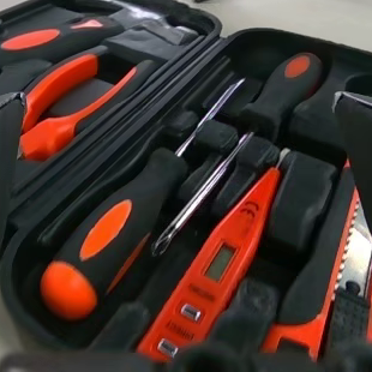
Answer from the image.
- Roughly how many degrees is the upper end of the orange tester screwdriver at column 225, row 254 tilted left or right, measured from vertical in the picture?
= Right by 32°
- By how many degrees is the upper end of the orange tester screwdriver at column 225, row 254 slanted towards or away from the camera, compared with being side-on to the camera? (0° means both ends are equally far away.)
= Away from the camera by 41°
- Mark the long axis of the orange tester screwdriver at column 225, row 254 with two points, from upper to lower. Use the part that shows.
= column 288, row 151 and column 155, row 366
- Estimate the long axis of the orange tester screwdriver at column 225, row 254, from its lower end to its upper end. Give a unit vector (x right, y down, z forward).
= [0.48, -0.57, 0.67]
